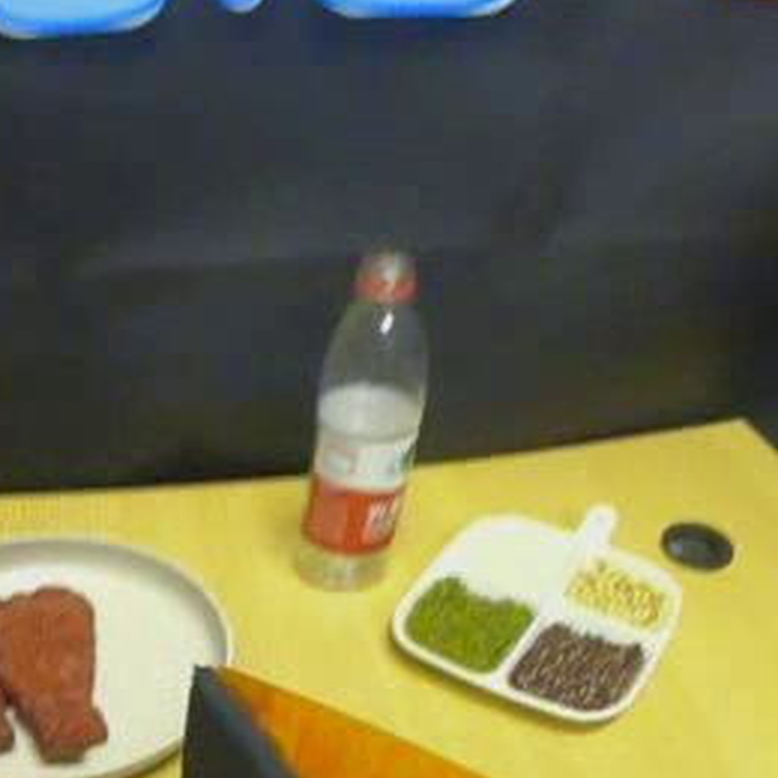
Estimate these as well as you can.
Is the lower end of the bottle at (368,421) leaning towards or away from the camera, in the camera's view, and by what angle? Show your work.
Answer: Ends: lower (333,589); upper (390,251)
Axis, upper to lower (right, down, forward): [-0.13, 0.95, 0.29]
Result: 20 degrees away
